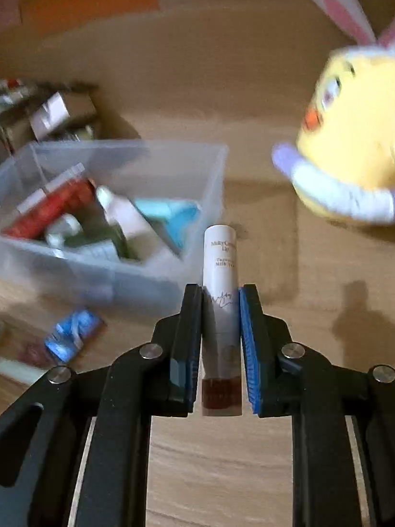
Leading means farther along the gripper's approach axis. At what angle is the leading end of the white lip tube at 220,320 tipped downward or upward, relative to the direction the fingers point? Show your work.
Ends: upper 218,224; lower 222,416
Axis, lower to upper (right, down, forward): (0.02, -0.87, 0.49)
Fingers: (0.06, -0.39, 0.92)
Result: Upward by 38°.
